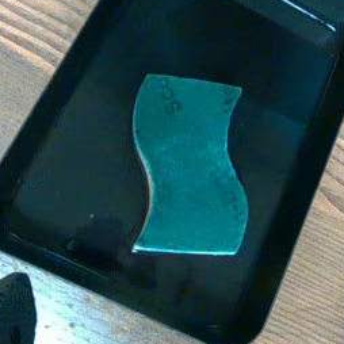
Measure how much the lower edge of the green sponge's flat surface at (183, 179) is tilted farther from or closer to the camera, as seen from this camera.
Closer to the camera by 4 degrees.
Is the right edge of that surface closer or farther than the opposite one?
Farther.
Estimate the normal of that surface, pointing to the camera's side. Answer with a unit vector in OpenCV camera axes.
[0.14, -0.08, -0.99]
